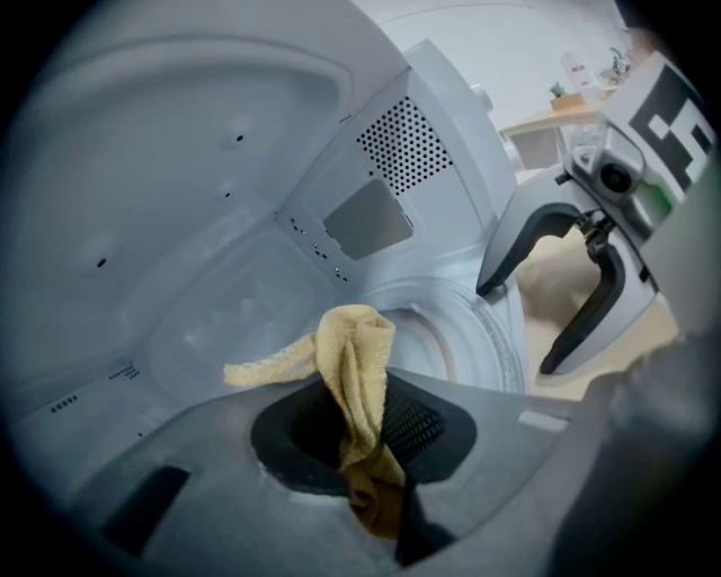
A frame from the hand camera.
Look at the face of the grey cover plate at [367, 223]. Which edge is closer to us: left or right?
Right
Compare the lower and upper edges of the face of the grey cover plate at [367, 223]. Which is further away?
Lower
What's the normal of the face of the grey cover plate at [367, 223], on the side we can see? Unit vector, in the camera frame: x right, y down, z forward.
x=-0.42, y=0.71, z=-0.56
